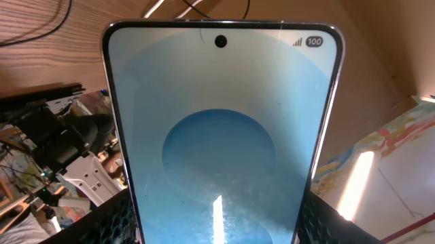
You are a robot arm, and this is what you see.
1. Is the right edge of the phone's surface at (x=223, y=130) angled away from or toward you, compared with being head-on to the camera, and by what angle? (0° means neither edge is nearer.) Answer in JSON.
{"direction": "none", "degrees": 0}
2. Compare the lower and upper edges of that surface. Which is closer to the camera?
Upper
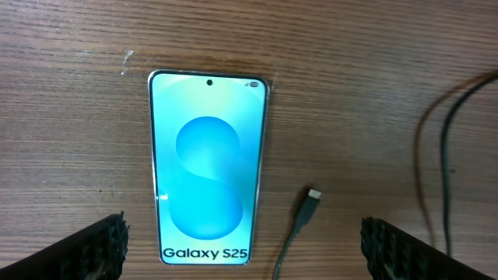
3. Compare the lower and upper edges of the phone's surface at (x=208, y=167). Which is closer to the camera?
Upper
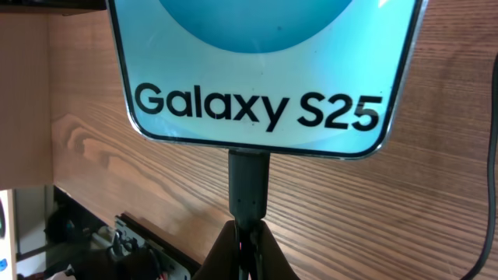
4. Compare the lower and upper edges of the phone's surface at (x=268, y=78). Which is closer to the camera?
Upper
